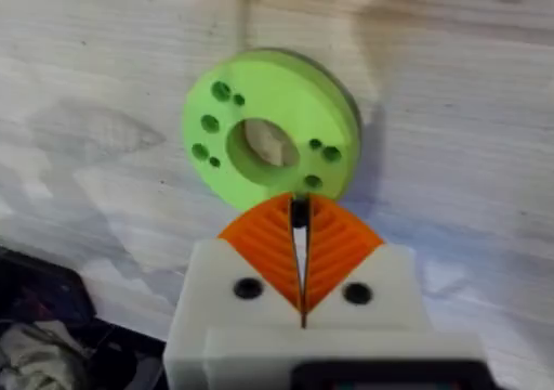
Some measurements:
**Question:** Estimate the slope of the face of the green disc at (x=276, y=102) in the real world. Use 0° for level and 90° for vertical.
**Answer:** 1°

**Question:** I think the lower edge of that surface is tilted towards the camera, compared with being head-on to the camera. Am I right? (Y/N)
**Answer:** N

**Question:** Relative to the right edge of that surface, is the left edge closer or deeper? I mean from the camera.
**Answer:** deeper

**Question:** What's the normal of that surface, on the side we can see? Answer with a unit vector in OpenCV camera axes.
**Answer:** [-0.33, 0.57, -0.76]

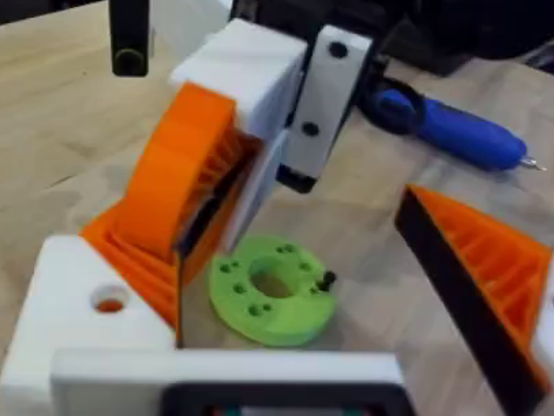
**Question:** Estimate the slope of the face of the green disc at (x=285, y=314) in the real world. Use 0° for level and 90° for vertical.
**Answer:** 1°

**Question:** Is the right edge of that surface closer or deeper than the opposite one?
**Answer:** deeper

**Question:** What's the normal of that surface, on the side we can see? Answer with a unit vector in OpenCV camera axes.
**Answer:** [0.26, -0.73, -0.63]

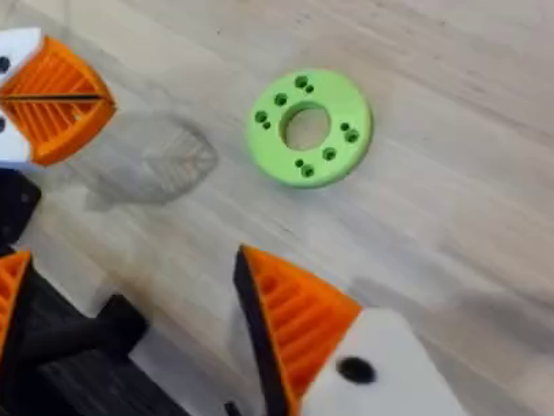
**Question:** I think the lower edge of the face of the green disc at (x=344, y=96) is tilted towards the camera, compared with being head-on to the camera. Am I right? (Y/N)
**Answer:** Y

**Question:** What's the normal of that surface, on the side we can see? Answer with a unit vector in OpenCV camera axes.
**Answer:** [-0.19, -0.09, -0.98]

